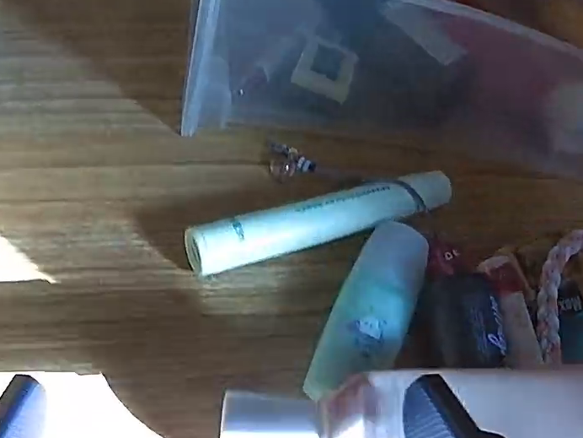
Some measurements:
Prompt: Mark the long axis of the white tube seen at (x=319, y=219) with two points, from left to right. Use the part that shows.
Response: (x=187, y=258) and (x=449, y=181)

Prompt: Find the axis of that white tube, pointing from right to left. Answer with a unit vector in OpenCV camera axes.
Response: (-0.85, 0.24, -0.47)

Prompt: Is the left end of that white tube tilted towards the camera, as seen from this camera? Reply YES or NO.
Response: YES

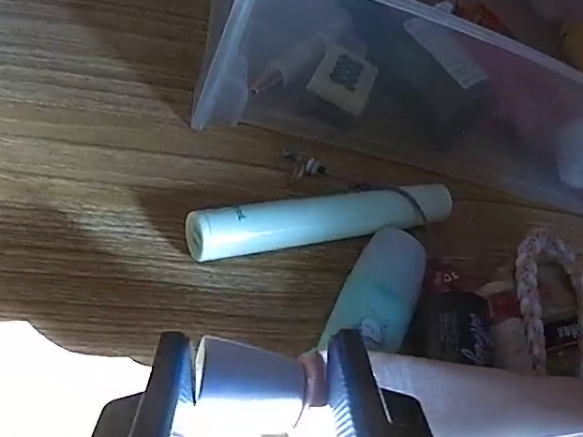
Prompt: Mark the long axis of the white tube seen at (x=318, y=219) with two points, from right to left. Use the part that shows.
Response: (x=451, y=198) and (x=186, y=239)

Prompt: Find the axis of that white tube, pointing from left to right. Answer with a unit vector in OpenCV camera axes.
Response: (0.84, -0.12, 0.52)

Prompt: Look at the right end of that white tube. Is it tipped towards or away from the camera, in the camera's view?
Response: Away.

